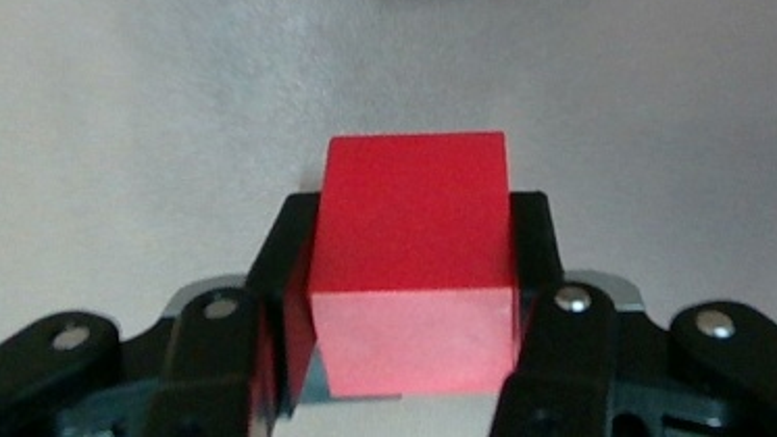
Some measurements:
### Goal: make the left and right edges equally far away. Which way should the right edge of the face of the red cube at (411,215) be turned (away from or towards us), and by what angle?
Turn it away from us by 6°.

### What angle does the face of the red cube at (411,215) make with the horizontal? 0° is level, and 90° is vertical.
90°.

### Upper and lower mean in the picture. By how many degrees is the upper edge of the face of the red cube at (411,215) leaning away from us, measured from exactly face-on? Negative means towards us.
39

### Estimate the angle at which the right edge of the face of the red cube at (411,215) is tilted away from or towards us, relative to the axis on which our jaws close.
Towards us by 1°.

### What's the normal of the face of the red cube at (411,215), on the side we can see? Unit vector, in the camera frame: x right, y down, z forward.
x=-0.09, y=-0.62, z=-0.78

